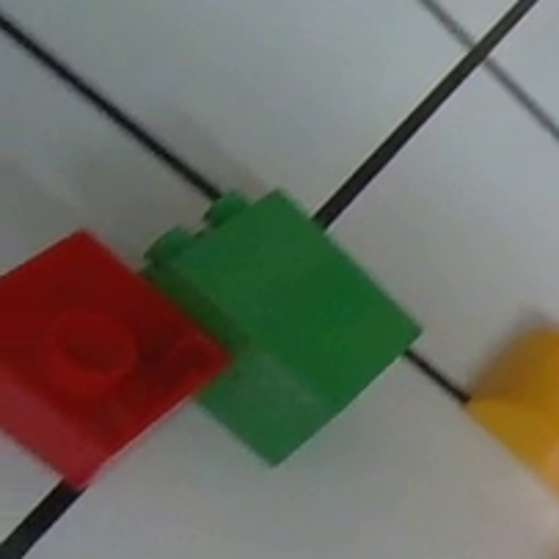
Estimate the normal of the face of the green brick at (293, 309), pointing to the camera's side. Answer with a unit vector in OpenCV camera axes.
(0.36, -0.46, -0.81)
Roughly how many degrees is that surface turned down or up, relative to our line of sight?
Up by 29°
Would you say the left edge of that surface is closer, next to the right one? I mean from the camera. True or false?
True
